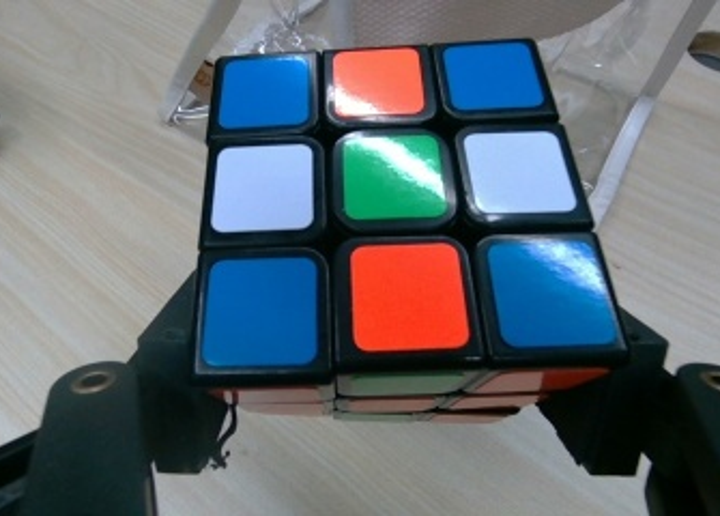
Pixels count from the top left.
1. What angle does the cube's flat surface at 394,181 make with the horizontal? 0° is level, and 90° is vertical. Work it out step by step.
Normal (right, down, forward): [0.02, -0.40, -0.91]
Up: [0.03, -0.52, -0.85]
Result: 8°.
